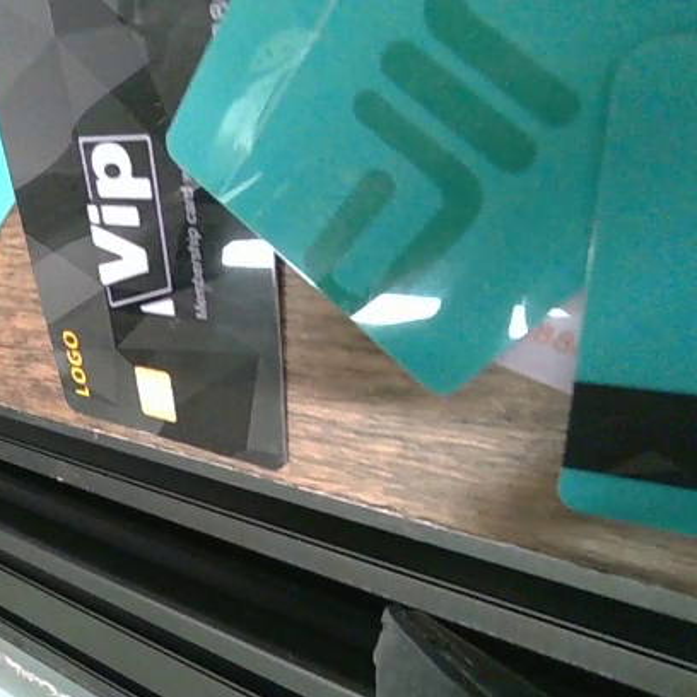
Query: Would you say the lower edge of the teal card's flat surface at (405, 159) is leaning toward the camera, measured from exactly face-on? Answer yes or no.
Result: no
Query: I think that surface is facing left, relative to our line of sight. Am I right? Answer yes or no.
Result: yes
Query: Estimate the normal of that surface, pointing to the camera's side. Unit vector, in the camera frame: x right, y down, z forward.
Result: x=-0.40, y=0.39, z=-0.83
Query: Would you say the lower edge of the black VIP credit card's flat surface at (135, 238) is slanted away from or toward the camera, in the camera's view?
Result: away
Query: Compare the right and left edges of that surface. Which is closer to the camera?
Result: right
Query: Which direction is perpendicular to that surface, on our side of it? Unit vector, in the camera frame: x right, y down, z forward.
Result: x=-0.40, y=0.41, z=-0.82
